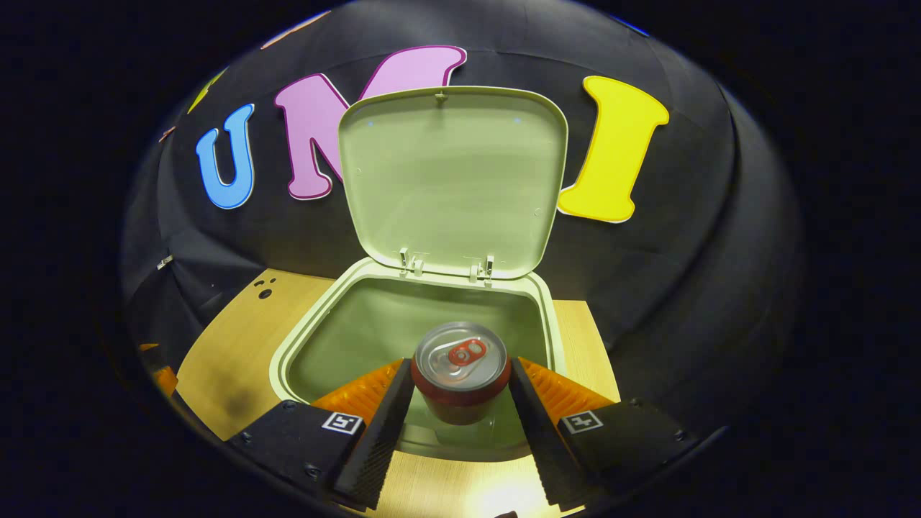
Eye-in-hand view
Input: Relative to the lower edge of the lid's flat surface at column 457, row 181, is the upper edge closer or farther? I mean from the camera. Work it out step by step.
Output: Normal (right, down, forward): (-0.18, 0.57, -0.80)
Result: Closer
